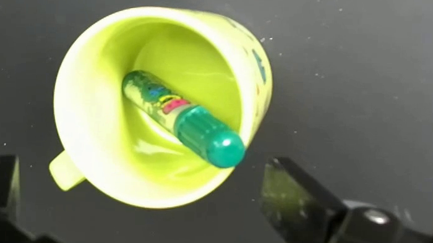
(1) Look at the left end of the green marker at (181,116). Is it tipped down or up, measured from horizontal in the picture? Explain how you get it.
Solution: Ends: left (127,74); right (239,162)
Result: up
